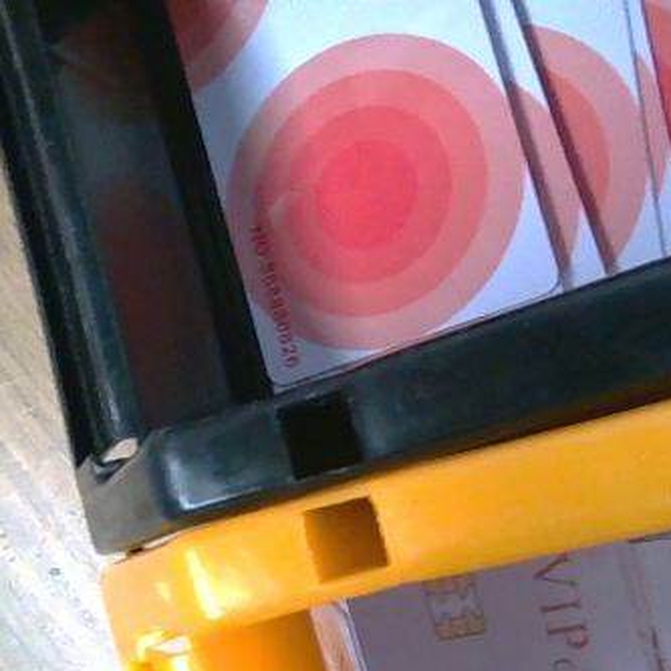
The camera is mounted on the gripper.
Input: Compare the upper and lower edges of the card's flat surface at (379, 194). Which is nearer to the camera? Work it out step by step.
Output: Normal (right, down, forward): [-0.24, -0.10, -0.97]
Result: lower
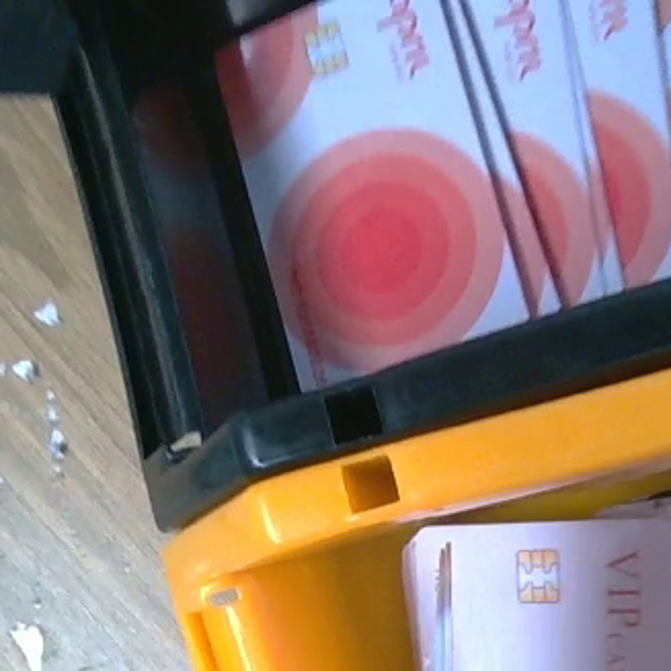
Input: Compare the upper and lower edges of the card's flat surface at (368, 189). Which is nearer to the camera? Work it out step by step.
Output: Normal (right, down, forward): [-0.30, -0.19, -0.93]
Result: lower
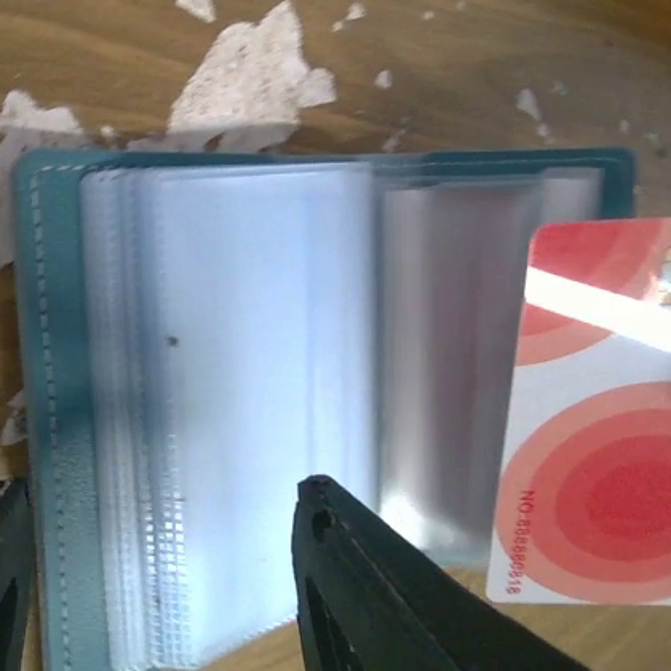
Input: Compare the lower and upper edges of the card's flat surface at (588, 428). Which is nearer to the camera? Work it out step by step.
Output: Normal (right, down, forward): [0.15, 0.38, -0.91]
Result: upper
